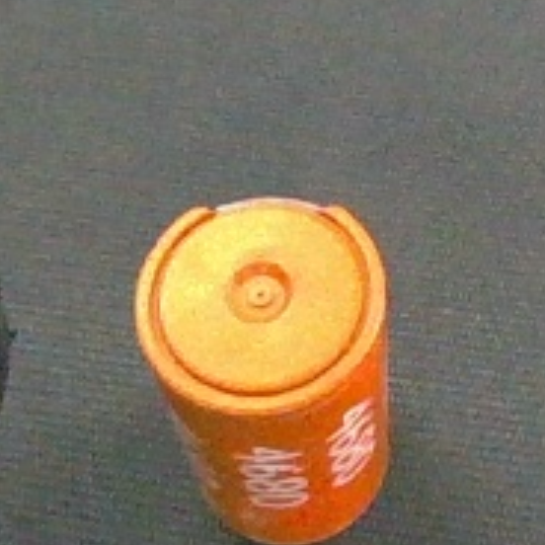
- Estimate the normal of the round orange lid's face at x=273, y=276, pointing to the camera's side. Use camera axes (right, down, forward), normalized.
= (-0.08, -0.53, -0.85)
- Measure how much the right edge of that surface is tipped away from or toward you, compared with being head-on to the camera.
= toward me by 5 degrees
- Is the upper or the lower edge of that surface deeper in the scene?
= the upper edge
